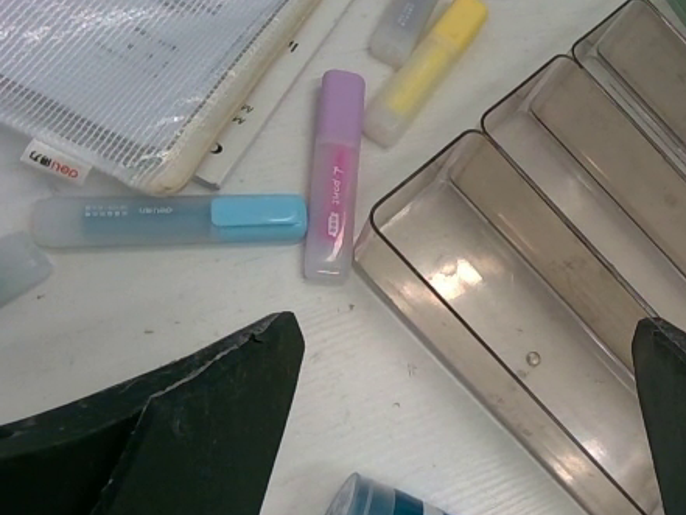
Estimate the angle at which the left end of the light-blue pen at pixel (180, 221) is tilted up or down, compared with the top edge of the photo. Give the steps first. Ends: left (30, 226); right (307, 216)
Result: 2° down
